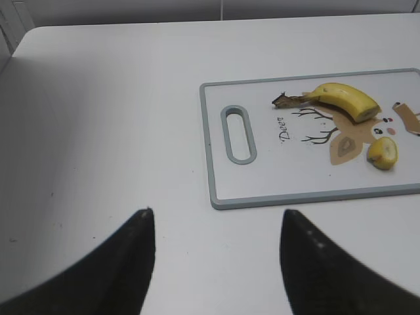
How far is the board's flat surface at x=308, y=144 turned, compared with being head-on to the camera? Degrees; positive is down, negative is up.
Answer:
-41
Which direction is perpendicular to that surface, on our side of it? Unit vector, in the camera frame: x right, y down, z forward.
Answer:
[-0.01, -0.61, -0.79]
